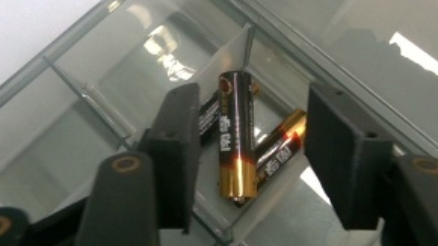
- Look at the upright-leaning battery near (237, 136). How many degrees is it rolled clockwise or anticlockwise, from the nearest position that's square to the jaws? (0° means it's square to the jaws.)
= anticlockwise by 2°
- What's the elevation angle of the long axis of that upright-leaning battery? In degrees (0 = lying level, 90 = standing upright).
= 0°
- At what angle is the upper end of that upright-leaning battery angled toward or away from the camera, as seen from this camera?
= away by 10°
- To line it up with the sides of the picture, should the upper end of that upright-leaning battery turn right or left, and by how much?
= turn it right by 2°
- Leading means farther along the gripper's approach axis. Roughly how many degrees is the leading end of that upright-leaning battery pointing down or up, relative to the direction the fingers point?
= up by 55°
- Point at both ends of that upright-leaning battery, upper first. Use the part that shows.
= (234, 71) and (239, 204)
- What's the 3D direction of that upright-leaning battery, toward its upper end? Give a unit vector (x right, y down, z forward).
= [-0.02, -0.98, 0.21]
